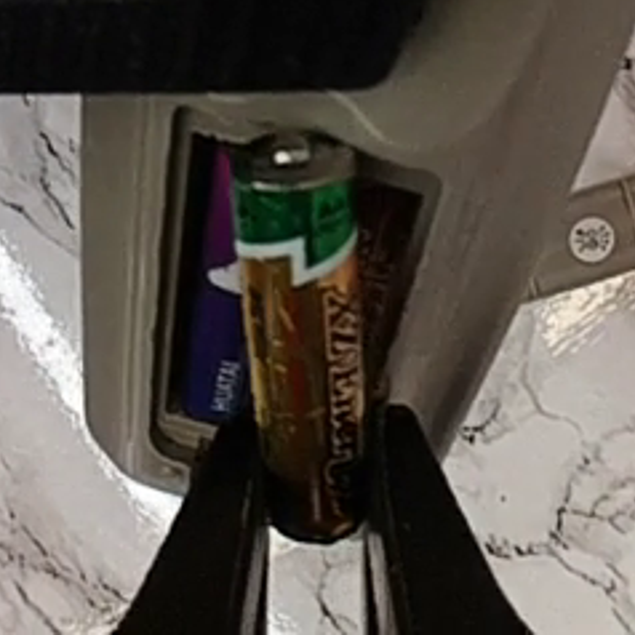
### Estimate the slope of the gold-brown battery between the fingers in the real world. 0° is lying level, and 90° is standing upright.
32°

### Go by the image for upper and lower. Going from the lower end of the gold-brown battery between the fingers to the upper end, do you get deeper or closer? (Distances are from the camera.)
closer

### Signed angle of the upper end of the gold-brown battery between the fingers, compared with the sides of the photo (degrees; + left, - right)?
4

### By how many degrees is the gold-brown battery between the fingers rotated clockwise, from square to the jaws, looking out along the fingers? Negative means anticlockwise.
-4

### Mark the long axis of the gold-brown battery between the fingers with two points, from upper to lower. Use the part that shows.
(290, 135) and (322, 543)

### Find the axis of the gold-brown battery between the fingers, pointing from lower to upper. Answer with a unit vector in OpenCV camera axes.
[-0.06, -0.83, -0.55]

